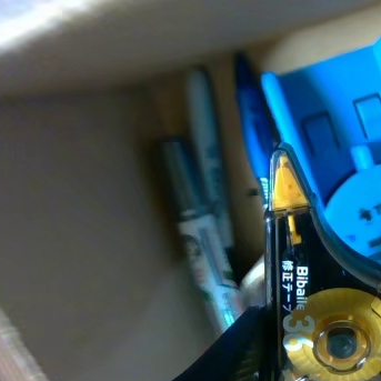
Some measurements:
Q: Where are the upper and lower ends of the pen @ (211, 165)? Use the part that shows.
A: (194, 69) and (228, 254)
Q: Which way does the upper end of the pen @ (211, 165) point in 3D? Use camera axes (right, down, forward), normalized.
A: [-0.18, -0.98, -0.09]
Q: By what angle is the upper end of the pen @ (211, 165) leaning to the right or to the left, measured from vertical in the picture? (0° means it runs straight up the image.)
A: Left by 11°
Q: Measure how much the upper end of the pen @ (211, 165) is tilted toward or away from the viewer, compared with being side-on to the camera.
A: Toward by 2°
